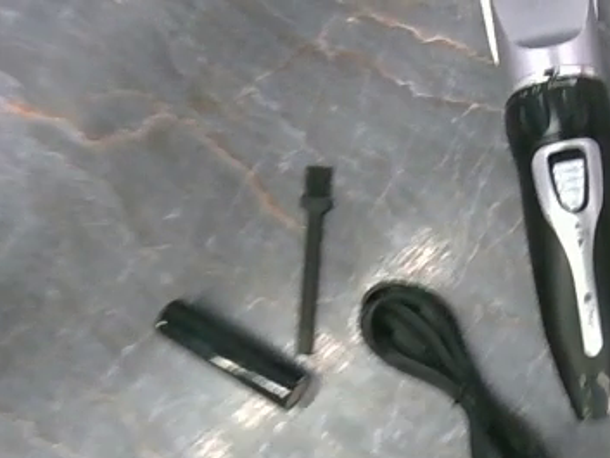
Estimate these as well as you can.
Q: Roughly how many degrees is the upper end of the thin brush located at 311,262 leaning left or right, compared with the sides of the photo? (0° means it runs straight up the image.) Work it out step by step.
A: Ends: upper 319,165; lower 305,355
Result: 4 degrees right.
